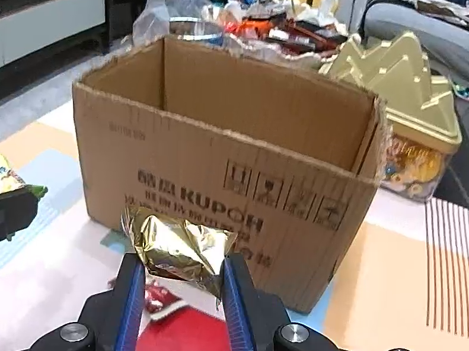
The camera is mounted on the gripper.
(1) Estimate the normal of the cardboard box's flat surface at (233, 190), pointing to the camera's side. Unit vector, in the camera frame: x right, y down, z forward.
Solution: [-0.39, 0.55, -0.74]
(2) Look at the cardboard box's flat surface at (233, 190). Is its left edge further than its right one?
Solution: Yes.
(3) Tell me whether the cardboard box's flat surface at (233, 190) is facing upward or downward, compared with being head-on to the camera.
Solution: Down.
